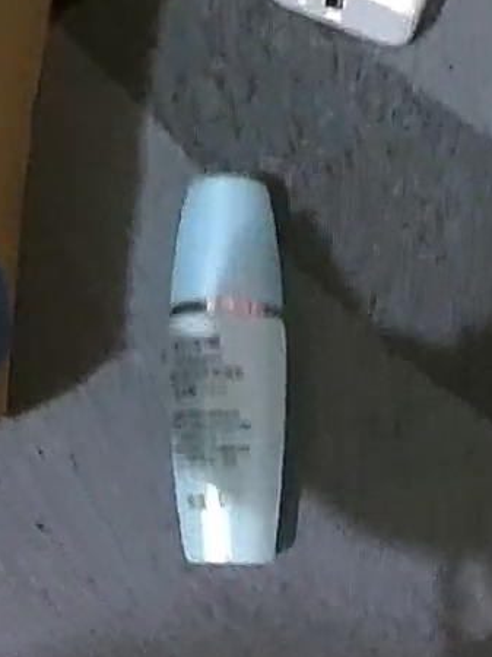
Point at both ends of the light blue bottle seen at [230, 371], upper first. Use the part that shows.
[230, 173] and [235, 566]

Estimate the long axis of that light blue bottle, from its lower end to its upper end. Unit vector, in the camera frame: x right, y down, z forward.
[0.00, -0.99, 0.13]

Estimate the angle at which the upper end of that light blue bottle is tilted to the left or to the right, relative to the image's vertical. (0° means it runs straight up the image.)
To the left by 1 degree

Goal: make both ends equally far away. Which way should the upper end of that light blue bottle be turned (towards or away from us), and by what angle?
Turn it towards us by 5 degrees

